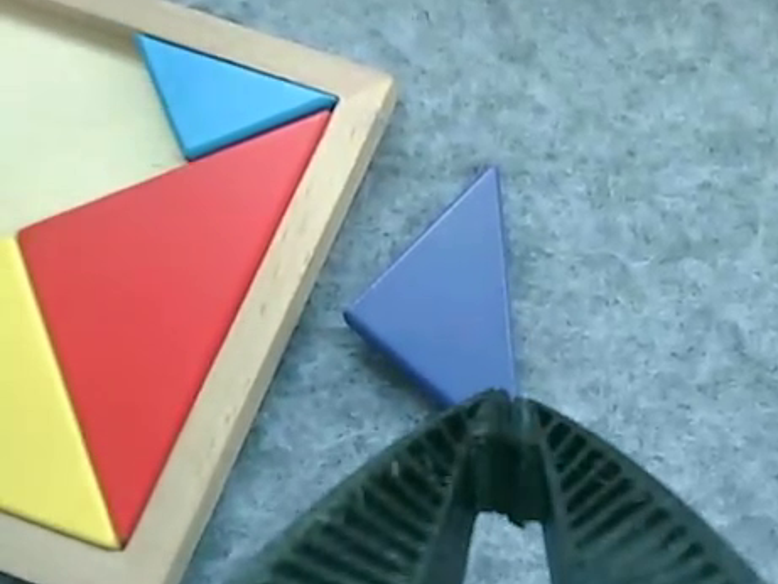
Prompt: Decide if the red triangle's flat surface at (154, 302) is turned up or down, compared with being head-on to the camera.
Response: Up

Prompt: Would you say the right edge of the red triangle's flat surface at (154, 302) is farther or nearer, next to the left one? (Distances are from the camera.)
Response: Nearer

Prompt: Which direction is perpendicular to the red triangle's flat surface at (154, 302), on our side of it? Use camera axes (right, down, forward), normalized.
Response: x=-0.13, y=-0.26, z=-0.96

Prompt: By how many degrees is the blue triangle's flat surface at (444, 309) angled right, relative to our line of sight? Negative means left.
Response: -1

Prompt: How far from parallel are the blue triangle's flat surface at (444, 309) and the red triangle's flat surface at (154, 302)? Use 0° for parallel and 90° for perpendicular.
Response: 2 degrees

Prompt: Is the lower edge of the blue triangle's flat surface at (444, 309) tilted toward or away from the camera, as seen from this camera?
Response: Toward

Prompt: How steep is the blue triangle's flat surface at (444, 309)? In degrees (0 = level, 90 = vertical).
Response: 3 degrees

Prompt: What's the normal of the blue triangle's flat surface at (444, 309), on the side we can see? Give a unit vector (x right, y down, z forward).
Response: x=-0.09, y=-0.27, z=-0.96

